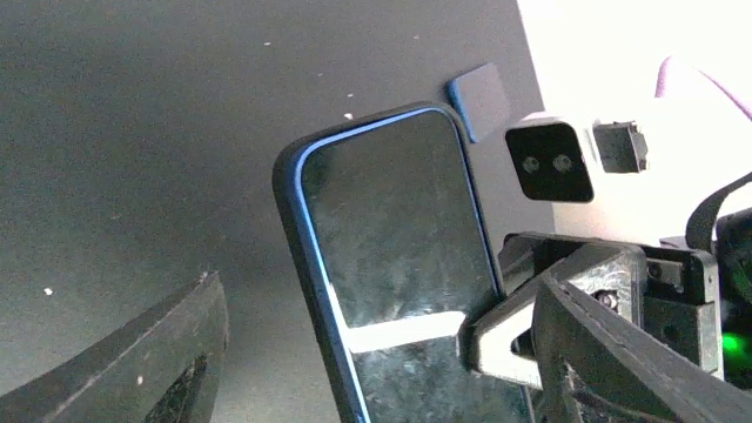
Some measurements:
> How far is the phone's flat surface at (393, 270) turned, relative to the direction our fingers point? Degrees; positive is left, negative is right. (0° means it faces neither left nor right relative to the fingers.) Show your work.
Normal (right, down, forward): (0.56, 0.06, -0.82)
Fingers: (0.02, -0.56, 0.83)
Result: -39
